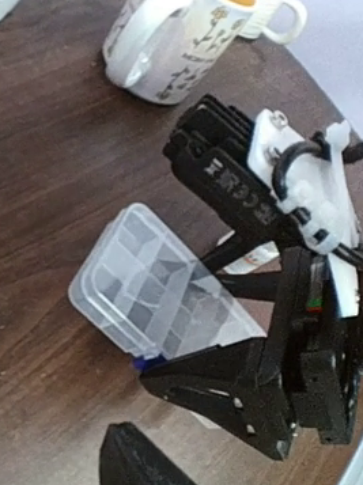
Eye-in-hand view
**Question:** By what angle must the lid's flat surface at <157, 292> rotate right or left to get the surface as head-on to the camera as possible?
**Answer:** Turn it 43 degrees left.

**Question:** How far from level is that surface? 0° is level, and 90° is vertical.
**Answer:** 7 degrees.

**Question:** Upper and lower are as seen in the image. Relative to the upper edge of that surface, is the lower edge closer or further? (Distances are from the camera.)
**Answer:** Closer.

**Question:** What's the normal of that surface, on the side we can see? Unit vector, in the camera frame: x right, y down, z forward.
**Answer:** [0.67, -0.39, -0.63]

